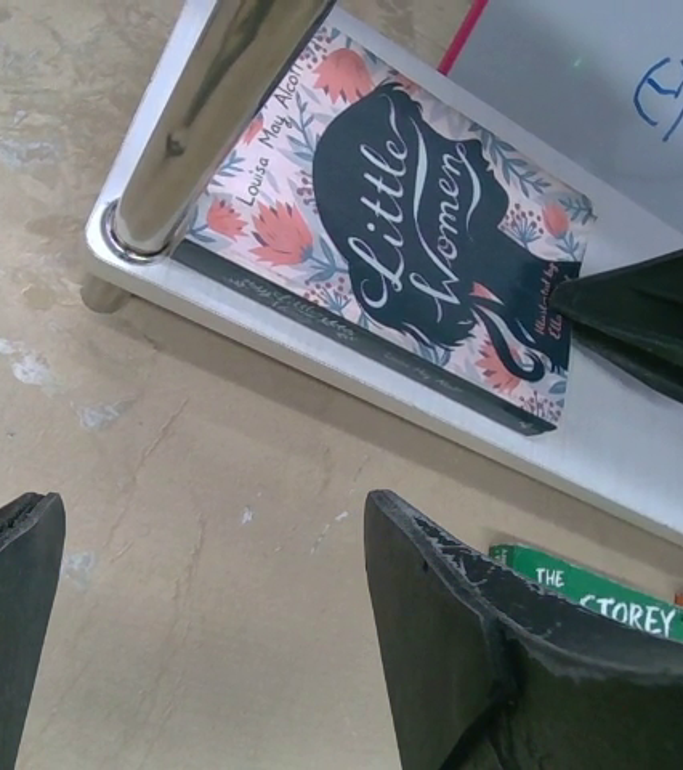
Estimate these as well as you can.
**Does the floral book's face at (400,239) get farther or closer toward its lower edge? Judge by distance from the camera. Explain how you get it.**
Normal (right, down, forward): [0.50, -0.18, -0.85]
Result: closer

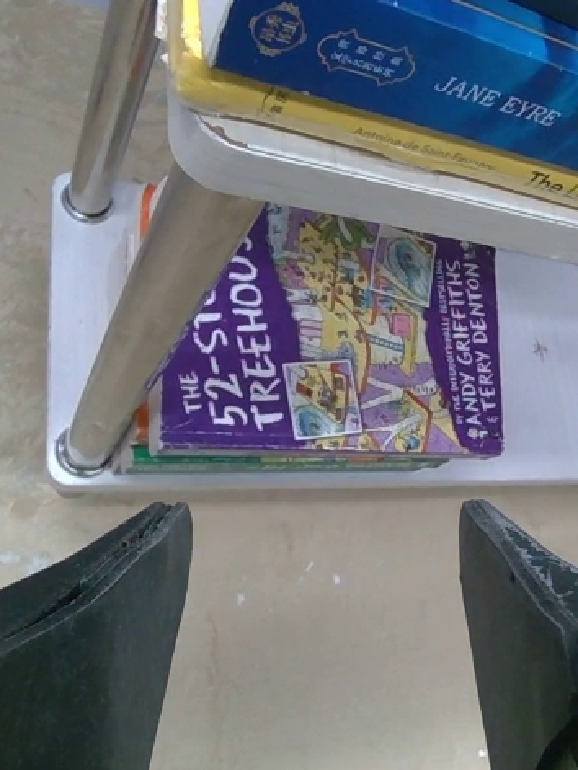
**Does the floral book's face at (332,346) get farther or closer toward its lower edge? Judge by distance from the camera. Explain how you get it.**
Normal (right, down, forward): [0.39, -0.21, -0.90]
Result: closer

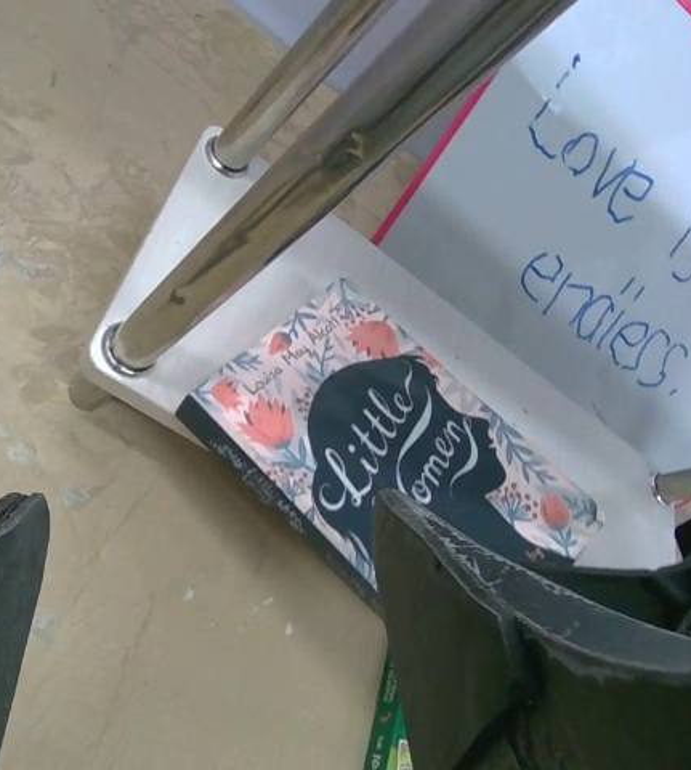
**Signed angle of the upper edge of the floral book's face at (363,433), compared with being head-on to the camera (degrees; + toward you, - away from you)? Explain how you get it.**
Normal (right, down, forward): [0.40, -0.46, -0.79]
Result: -27

